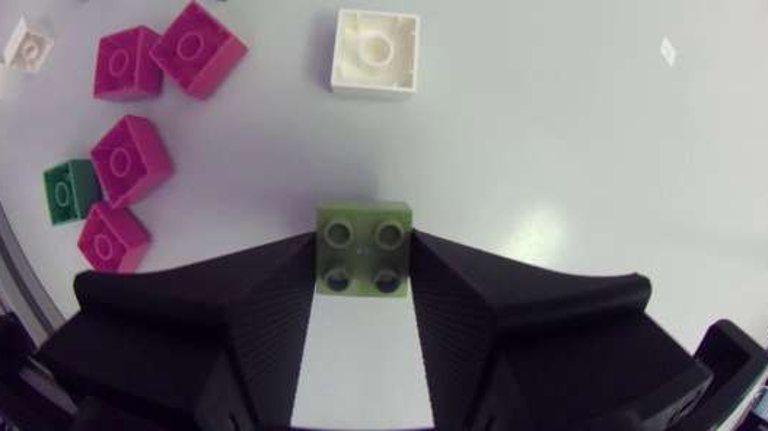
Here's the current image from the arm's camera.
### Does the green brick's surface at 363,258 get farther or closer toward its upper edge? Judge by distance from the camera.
Closer

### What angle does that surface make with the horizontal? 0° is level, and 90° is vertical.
3°

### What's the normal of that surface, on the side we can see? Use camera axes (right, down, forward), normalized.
(0.05, 0.22, -0.97)

